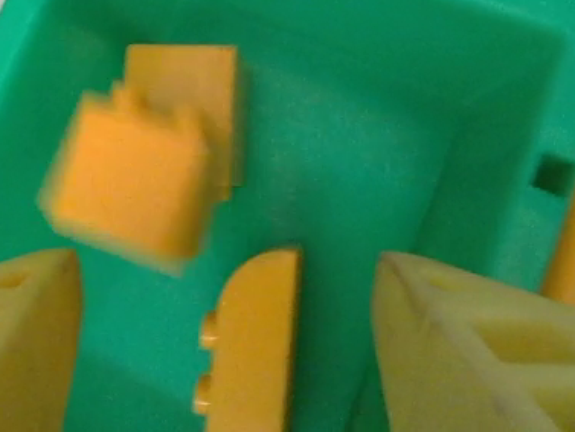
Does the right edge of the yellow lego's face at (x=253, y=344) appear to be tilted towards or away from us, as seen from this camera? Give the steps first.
Normal (right, down, forward): [-0.11, 0.03, -0.99]
Result: Towards.

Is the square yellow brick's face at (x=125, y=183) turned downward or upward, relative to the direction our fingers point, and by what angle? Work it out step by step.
Normal (right, down, forward): [-0.01, 0.11, -0.99]
Fingers: [-0.08, -0.65, 0.75]
Result: 35 degrees up.

